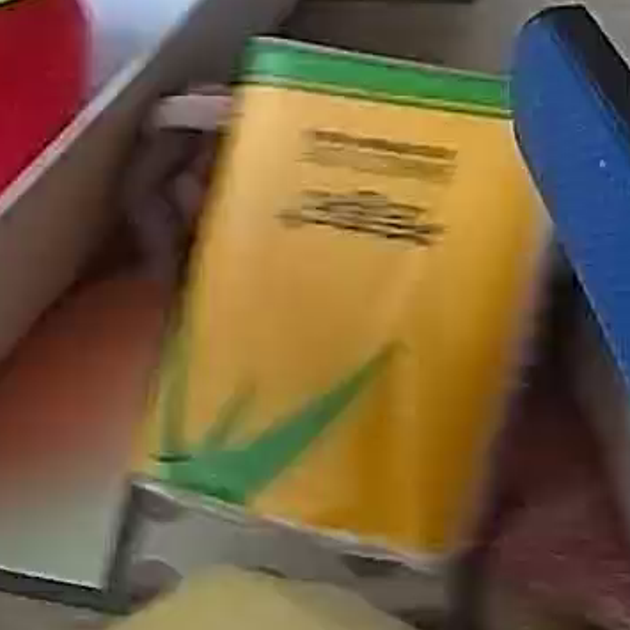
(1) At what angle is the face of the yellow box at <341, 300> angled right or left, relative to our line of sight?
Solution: Left by 14°.
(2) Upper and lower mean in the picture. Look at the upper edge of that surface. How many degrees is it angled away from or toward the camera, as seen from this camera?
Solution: Away by 5°.
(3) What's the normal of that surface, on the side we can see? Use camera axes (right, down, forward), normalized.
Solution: [-0.26, -0.07, -0.96]
